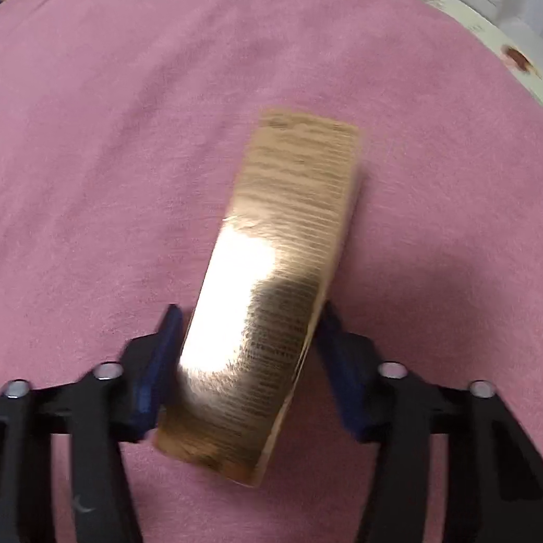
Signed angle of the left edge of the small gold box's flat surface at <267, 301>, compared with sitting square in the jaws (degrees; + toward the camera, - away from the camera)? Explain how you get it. Normal (right, down, forward): x=-0.17, y=-0.15, z=-0.97
Line between the fingertips: x=1.00, y=0.00, z=0.07
Result: -14
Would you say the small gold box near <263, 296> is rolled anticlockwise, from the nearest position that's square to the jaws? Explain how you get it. Ends: upper <310, 114>; lower <209, 474>
Axis, lower to upper (right, down, forward): x=0.26, y=-0.96, z=0.10
Fingers: x=-0.07, y=-0.38, z=0.92
Result: No
